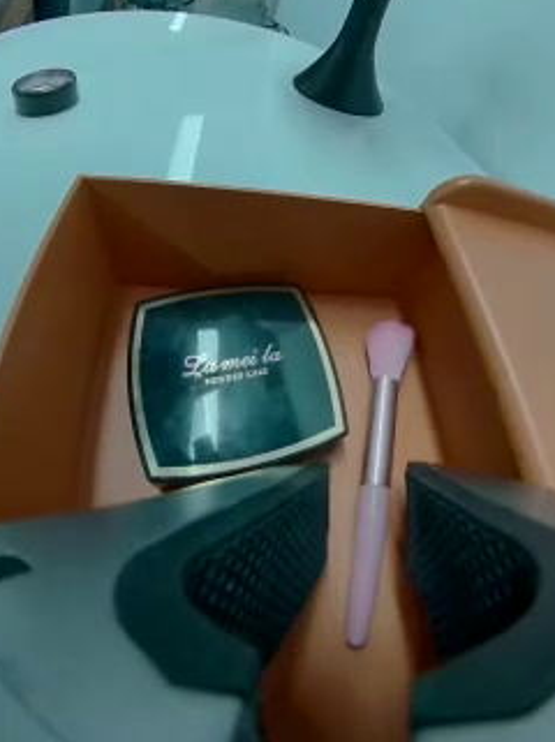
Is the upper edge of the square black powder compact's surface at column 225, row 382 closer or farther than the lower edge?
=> farther
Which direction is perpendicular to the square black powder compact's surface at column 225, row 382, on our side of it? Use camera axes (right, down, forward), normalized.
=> [0.08, -0.38, -0.92]
